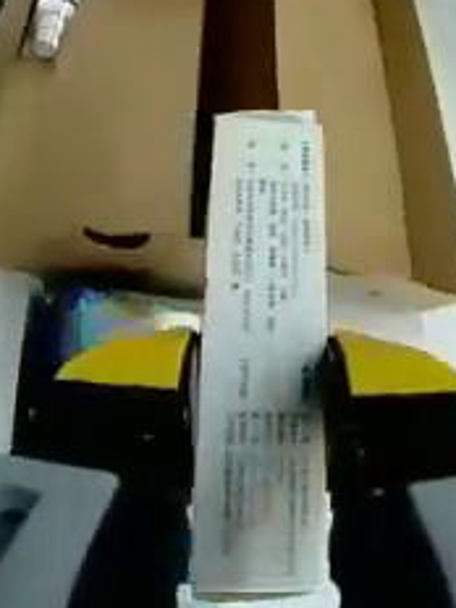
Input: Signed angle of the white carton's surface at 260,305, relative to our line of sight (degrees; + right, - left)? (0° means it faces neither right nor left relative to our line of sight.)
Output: 10
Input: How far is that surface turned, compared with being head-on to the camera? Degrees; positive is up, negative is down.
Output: 11
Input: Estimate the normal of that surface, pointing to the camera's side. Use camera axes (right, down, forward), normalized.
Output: x=0.12, y=-0.19, z=-0.97
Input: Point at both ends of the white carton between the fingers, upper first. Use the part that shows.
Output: 262,113 and 263,598
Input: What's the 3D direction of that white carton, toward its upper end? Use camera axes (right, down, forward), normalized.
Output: x=0.02, y=-0.99, z=0.17
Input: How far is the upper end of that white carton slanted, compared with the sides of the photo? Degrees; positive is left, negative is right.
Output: 0
